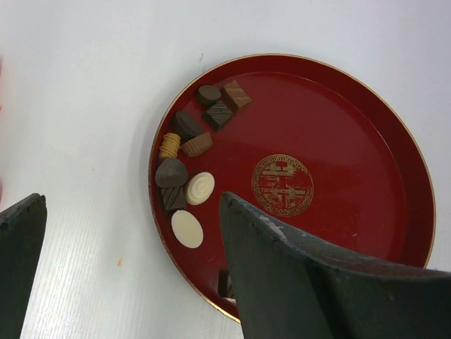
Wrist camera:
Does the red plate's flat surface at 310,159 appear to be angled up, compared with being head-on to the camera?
Yes.
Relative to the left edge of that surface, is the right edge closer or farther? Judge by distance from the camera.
Farther.
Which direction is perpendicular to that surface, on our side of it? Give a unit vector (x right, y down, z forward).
(0.30, -0.23, -0.93)
